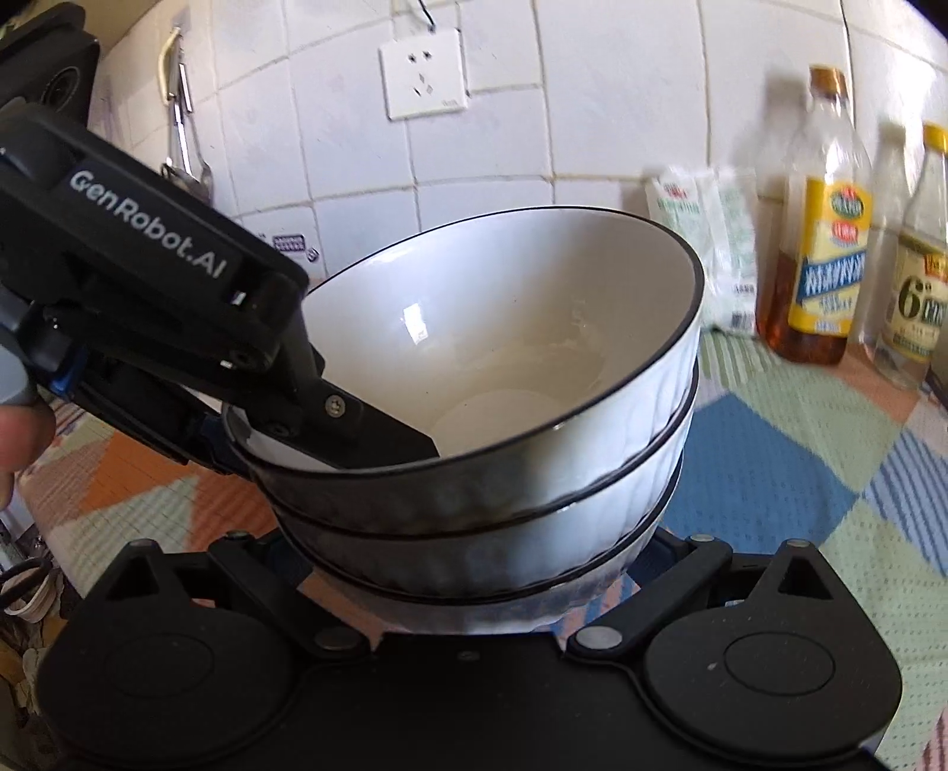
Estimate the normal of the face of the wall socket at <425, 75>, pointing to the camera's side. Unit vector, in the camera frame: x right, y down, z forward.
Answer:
(-0.35, 0.51, -0.79)
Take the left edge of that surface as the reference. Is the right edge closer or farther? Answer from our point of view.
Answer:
Closer
